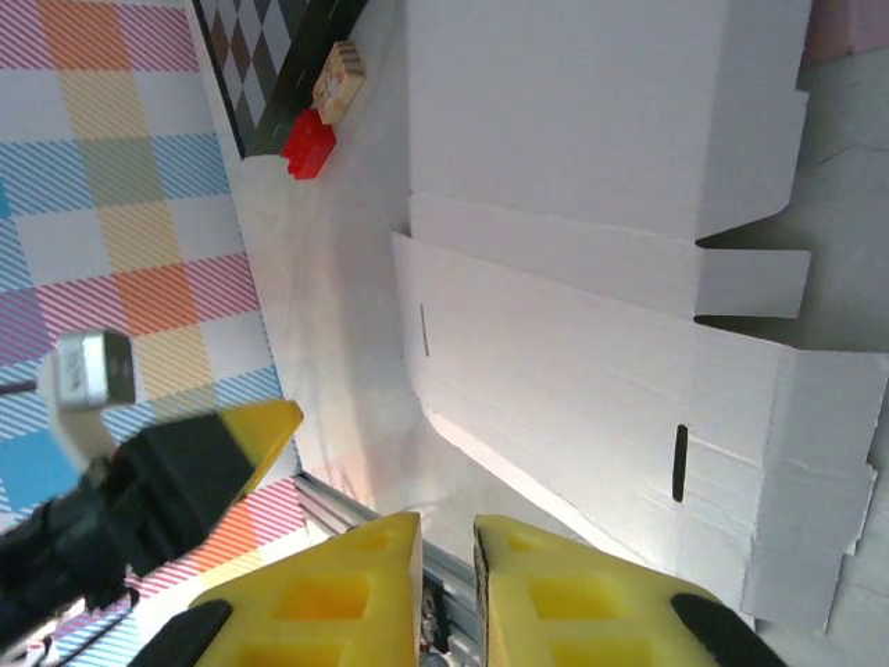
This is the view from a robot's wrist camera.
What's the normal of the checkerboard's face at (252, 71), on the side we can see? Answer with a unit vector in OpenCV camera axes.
(-0.81, 0.25, -0.54)
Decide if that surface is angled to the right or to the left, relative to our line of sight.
to the left
